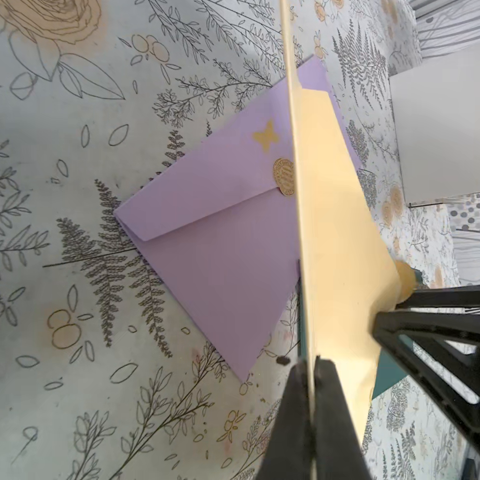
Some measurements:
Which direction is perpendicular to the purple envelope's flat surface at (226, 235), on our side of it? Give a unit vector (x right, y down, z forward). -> [0.69, -0.05, -0.72]
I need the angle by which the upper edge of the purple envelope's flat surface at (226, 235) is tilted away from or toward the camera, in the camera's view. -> Away from the camera by 5°
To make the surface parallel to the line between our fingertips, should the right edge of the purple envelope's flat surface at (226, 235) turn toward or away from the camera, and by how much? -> Turn it toward the camera by 55°
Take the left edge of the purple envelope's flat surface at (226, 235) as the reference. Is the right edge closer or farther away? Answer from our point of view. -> Farther away
